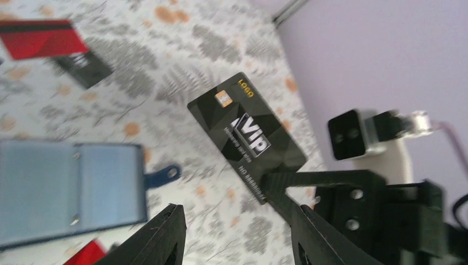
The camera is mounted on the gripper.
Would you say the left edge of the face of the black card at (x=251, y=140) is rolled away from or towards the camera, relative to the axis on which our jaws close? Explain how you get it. Normal (right, down, forward): (0.23, -0.17, -0.96)
Line between the fingertips: (1.00, -0.01, -0.03)
Result: towards
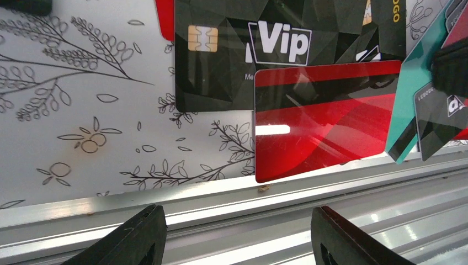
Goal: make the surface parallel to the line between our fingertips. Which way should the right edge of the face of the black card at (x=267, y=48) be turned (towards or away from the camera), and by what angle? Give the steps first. Normal (right, down, forward): (0.36, 0.30, -0.88)
Line between the fingertips: (1.00, -0.01, -0.03)
Result: turn it towards the camera by 22 degrees
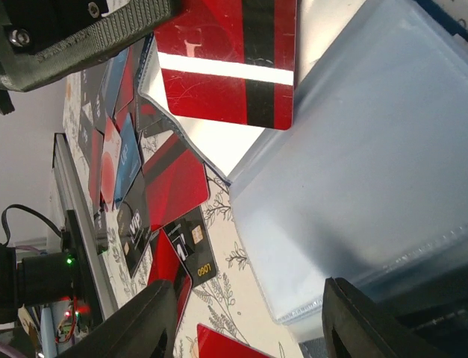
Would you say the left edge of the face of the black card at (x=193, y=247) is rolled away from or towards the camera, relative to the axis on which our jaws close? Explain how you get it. Normal (right, down, forward): (-0.81, 0.01, -0.58)
Line between the fingertips: (1.00, -0.01, -0.08)
Result: away
